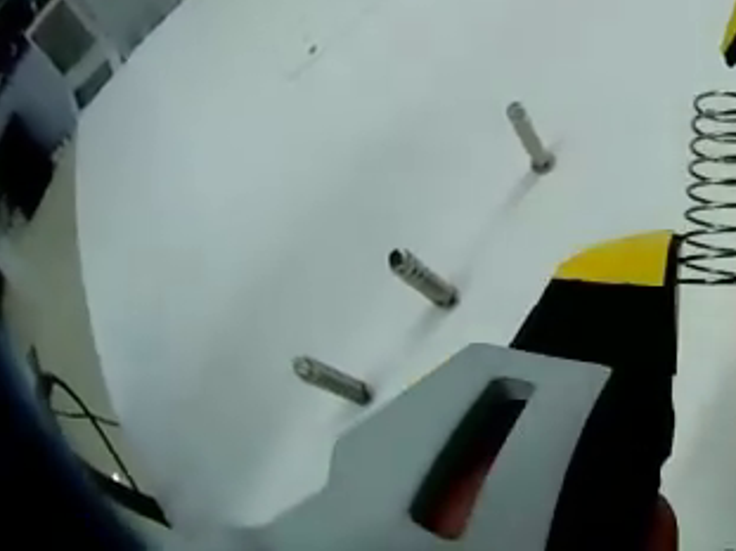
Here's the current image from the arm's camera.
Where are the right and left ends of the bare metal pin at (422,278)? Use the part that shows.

(456,303) and (390,252)

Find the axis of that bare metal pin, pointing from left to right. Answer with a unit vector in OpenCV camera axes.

(0.60, 0.41, 0.69)

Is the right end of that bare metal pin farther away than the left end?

Yes.

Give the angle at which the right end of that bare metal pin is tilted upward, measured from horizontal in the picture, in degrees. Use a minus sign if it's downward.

-37

